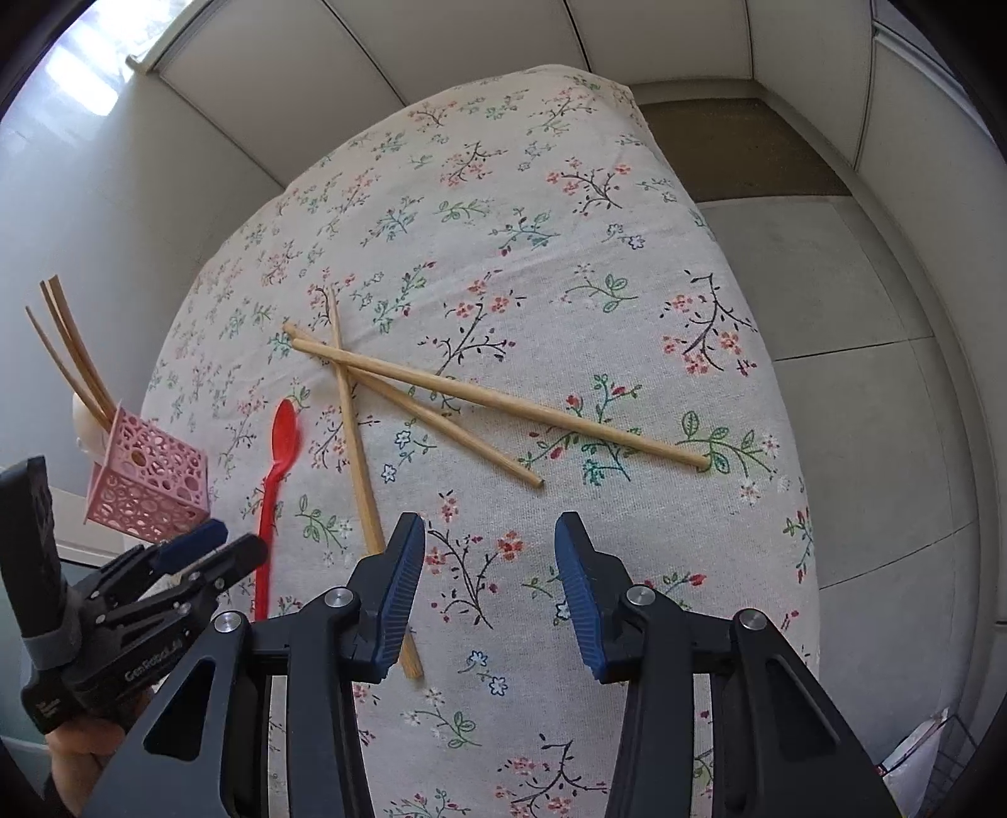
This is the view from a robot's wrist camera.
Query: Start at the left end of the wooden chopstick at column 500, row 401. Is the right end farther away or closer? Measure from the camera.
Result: closer
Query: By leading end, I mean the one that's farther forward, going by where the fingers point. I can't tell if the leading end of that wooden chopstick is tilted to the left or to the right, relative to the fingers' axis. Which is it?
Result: left
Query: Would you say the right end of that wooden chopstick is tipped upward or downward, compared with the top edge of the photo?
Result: down
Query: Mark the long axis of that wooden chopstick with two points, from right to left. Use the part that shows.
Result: column 709, row 464 and column 290, row 343
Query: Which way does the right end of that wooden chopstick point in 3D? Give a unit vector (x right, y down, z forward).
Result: [0.89, 0.27, -0.36]
